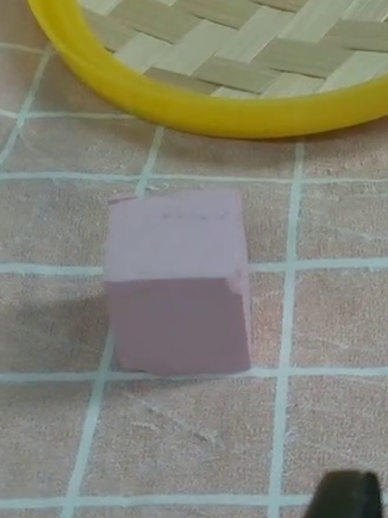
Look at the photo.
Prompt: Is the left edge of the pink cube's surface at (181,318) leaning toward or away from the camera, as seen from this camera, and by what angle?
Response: 5° away from the camera.

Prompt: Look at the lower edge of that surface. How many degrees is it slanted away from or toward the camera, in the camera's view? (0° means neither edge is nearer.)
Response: 45° away from the camera.

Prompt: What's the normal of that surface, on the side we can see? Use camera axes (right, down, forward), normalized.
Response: [-0.06, 0.67, -0.74]

